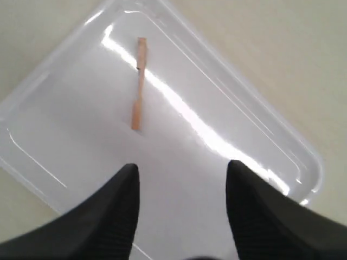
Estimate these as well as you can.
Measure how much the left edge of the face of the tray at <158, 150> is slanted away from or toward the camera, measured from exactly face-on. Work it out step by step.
Normal (right, down, forward): x=0.11, y=0.11, z=-0.99
Result: toward by 4 degrees

